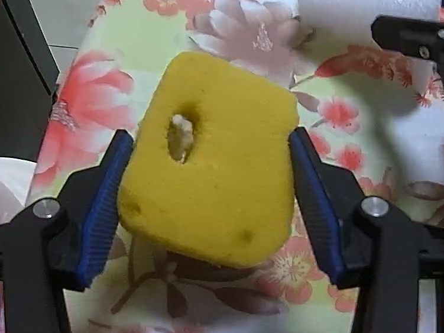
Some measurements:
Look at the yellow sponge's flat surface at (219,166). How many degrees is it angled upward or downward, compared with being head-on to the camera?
upward by 19°
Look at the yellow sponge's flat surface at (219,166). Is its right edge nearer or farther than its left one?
farther
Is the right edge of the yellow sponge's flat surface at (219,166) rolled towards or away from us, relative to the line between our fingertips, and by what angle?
away from us by 11°
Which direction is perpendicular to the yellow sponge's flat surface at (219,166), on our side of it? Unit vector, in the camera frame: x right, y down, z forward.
(0.23, -0.32, -0.92)
